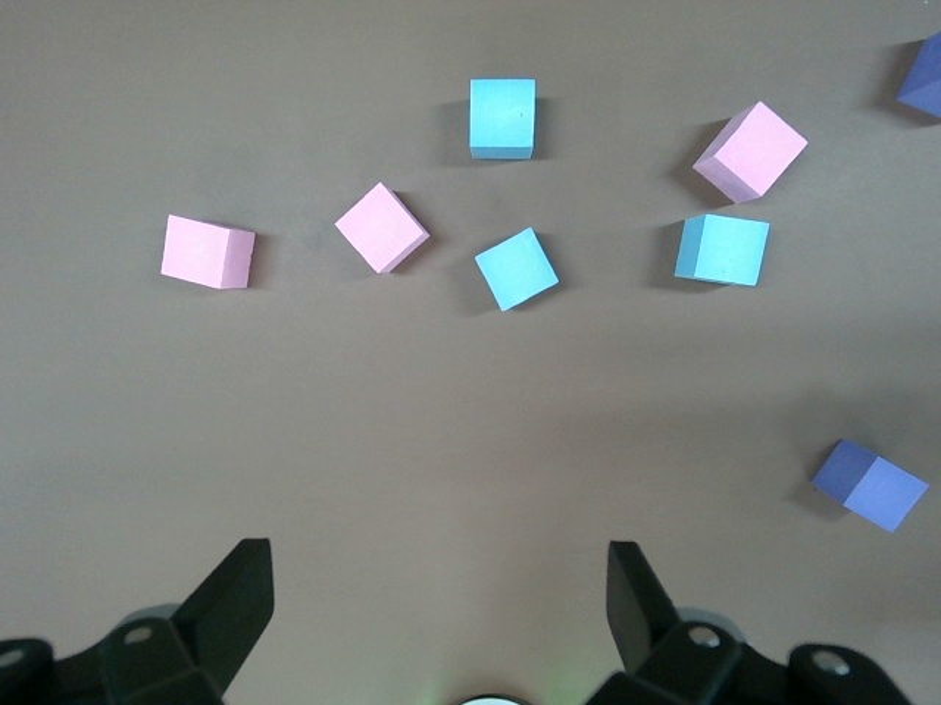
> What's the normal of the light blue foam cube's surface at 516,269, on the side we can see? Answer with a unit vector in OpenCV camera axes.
(-0.05, 0.14, -0.99)
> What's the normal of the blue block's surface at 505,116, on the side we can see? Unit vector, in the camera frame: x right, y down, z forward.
(-0.05, 0.14, -0.99)
